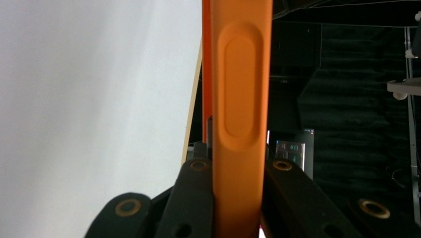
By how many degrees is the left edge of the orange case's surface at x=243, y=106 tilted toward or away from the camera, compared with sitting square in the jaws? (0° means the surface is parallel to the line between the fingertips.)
Toward by 1 degree.
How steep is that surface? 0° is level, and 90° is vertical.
76 degrees.
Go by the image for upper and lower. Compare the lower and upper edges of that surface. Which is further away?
Lower.
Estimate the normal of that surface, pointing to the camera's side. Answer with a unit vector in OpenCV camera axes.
x=0.02, y=0.27, z=-0.96
